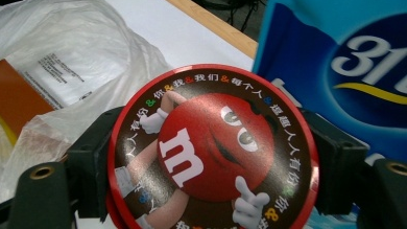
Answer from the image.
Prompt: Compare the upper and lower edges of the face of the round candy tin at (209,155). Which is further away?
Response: upper

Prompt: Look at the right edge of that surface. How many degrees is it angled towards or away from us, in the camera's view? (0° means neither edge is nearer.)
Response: 4 degrees away

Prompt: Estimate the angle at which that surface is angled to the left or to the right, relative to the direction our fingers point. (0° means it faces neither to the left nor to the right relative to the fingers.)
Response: 3 degrees left

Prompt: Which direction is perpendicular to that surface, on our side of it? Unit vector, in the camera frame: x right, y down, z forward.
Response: x=0.04, y=-0.34, z=-0.94

